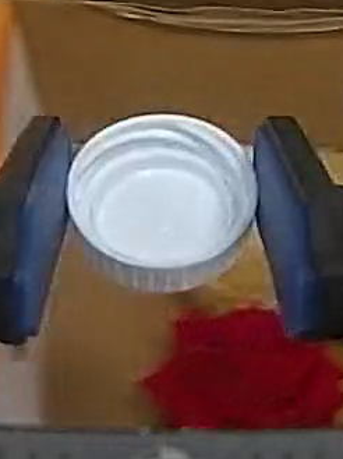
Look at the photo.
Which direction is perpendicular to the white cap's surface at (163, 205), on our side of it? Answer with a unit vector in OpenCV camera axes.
x=0.05, y=-0.34, z=-0.94
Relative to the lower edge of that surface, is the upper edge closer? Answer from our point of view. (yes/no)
no
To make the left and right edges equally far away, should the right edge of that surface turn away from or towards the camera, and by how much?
turn it 2 deg towards the camera
